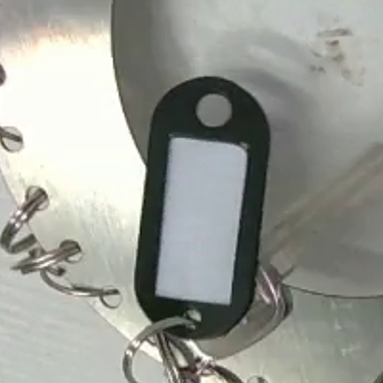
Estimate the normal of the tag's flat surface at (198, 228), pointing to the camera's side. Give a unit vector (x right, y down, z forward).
[-0.21, 0.10, -0.97]

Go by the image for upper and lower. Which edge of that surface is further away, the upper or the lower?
Lower

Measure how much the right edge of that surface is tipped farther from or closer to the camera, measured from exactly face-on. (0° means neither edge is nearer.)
12° closer

